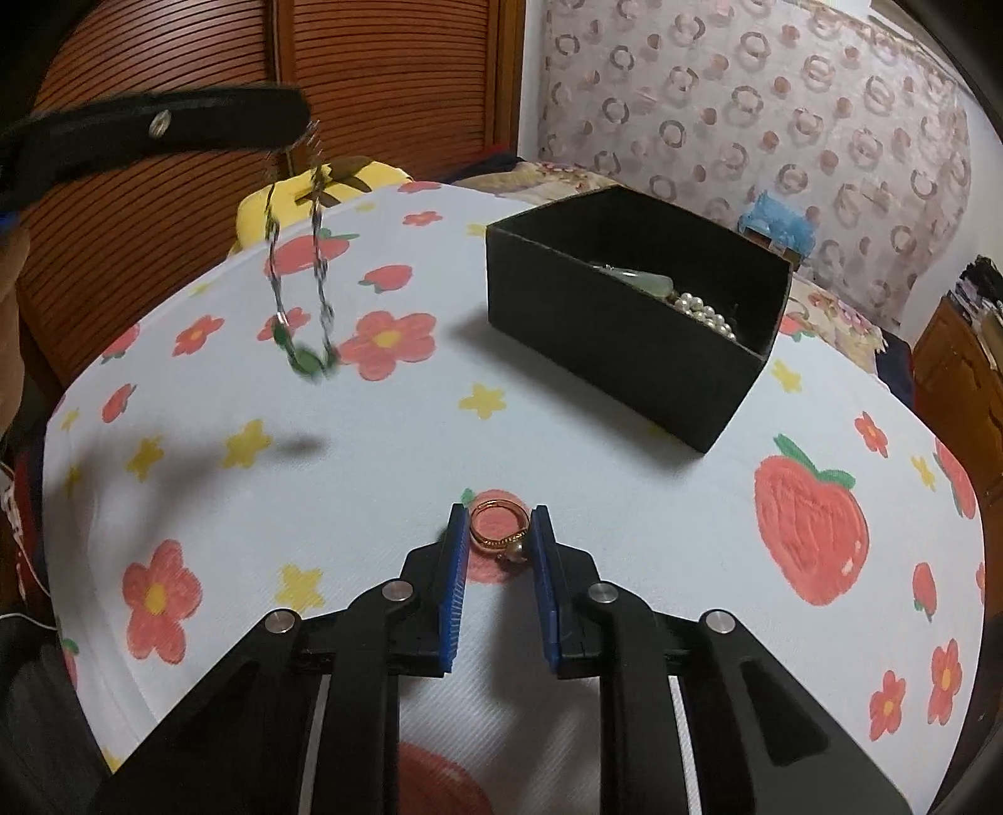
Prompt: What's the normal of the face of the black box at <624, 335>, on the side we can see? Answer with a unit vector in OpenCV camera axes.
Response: [-0.67, 0.57, -0.48]

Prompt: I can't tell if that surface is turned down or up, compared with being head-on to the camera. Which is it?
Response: Down.

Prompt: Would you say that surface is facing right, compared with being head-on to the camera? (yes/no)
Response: No.

